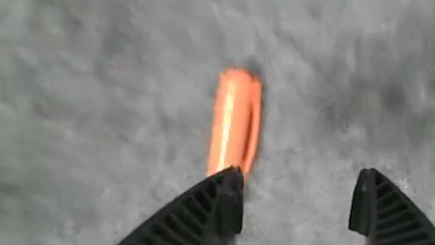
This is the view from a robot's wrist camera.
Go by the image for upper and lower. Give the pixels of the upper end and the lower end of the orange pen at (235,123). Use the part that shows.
(242,69) and (228,179)
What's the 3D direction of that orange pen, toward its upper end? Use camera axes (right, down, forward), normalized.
(0.11, -0.96, -0.25)
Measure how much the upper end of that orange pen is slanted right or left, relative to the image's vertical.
right by 7 deg
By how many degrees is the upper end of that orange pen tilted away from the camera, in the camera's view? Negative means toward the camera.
-14
